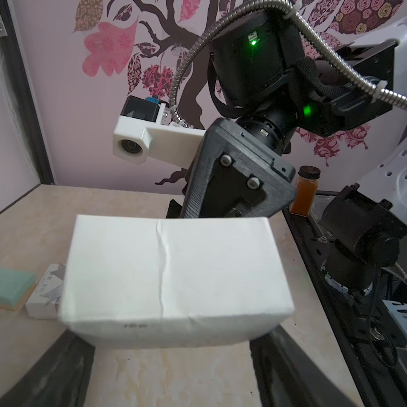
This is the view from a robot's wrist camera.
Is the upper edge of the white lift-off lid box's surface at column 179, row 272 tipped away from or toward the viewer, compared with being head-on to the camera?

Away from the viewer

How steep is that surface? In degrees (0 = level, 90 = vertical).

24°

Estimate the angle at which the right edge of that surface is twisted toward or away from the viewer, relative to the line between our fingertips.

Away from the viewer by 4°

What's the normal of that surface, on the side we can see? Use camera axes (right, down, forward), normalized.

(0.17, -0.59, -0.79)

